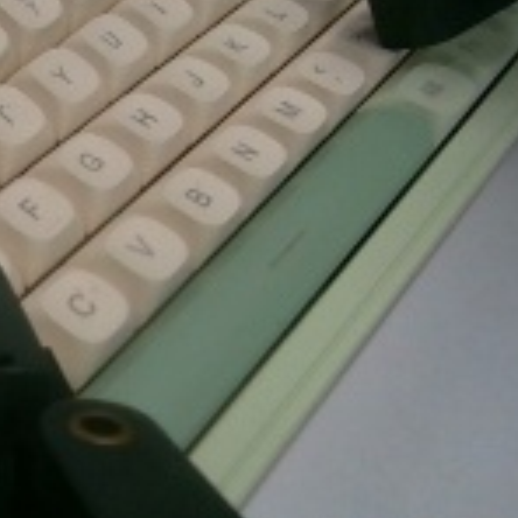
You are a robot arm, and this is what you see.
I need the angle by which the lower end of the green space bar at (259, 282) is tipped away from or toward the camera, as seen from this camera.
Toward by 48 degrees
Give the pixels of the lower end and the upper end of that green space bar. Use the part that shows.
(120, 428) and (420, 112)
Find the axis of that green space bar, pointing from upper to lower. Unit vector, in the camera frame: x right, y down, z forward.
x=-0.45, y=0.53, z=-0.72
